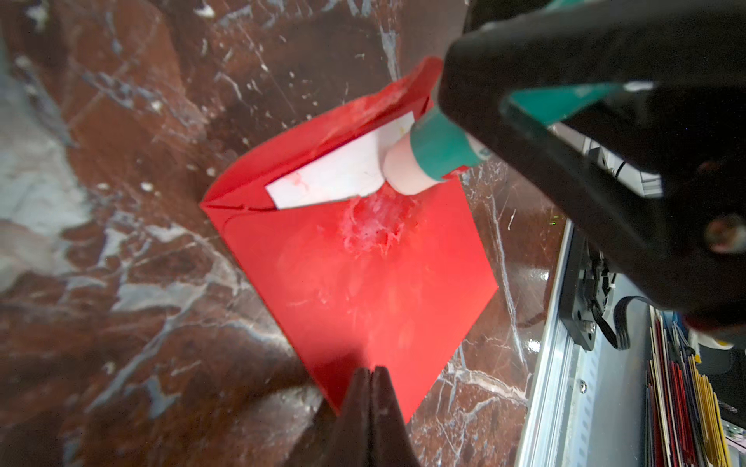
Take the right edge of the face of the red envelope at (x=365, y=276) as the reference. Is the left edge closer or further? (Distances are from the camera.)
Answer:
closer
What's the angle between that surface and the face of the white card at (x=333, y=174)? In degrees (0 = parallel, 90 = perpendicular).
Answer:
4°
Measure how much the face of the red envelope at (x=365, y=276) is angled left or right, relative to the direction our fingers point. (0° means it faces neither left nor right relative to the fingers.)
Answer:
right by 40°
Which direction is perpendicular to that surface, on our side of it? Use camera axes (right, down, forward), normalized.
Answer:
[0.60, -0.03, -0.80]
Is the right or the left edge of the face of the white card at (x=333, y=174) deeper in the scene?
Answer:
right
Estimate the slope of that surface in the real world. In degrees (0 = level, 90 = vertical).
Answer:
6°
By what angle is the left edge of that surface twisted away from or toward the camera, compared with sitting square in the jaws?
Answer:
toward by 36°
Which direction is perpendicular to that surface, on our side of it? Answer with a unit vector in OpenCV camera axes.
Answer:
[0.58, 0.04, -0.81]
